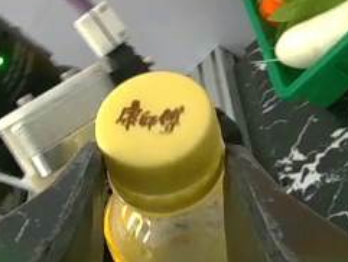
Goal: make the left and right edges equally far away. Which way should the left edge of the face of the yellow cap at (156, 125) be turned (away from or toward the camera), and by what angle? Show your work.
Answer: Normal (right, down, forward): [-0.19, -0.53, -0.83]
Result: turn it 14 degrees toward the camera
